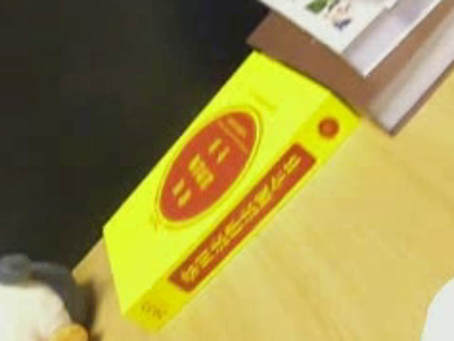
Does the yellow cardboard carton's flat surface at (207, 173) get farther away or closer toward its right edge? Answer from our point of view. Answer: Closer.
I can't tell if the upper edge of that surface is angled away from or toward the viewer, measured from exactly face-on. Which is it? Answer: Away from the viewer.
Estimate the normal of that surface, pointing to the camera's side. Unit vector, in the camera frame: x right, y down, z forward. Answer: (-0.71, -0.54, -0.45)
